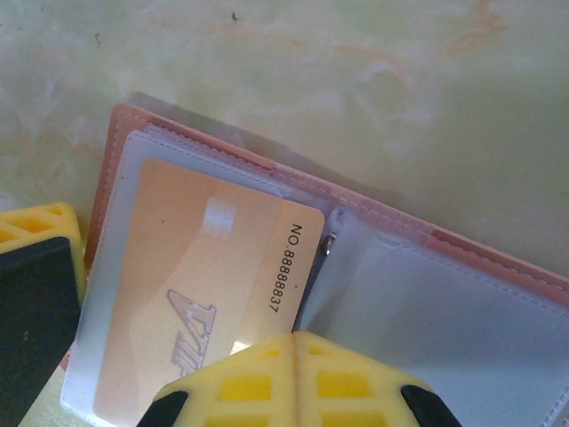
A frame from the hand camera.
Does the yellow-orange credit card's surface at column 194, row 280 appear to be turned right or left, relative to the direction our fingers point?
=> left
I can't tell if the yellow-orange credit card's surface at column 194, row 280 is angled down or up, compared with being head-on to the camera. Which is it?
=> down
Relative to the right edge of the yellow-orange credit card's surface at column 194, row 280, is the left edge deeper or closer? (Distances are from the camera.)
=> deeper
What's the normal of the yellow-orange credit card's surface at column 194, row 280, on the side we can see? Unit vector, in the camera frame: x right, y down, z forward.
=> x=-0.23, y=0.07, z=-0.97
